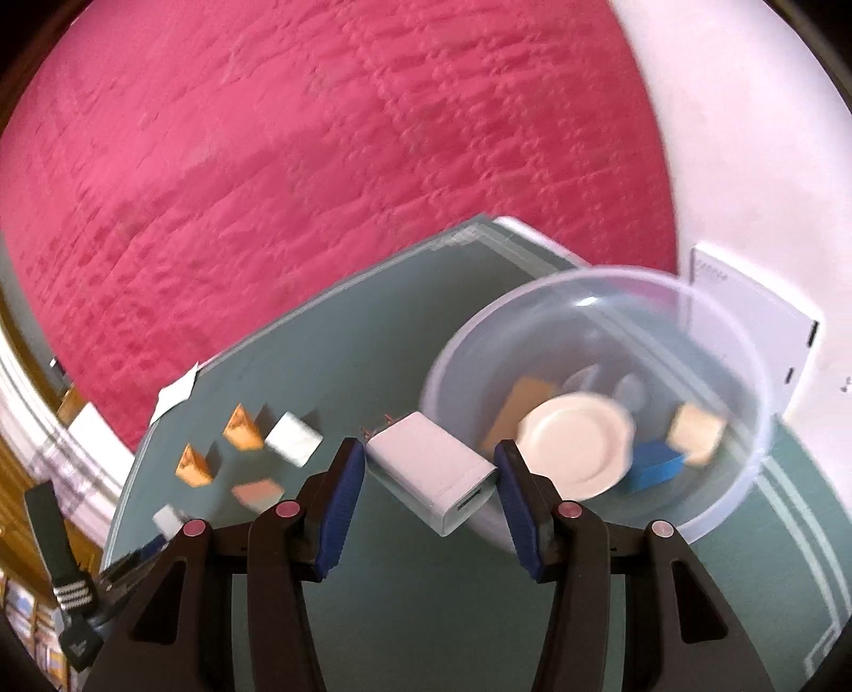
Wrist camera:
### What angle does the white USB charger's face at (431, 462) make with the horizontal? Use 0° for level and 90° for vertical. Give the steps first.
Normal (right, down, forward): [-0.12, -0.81, -0.57]
Up: [-0.37, -0.74, -0.56]
Result: 15 degrees

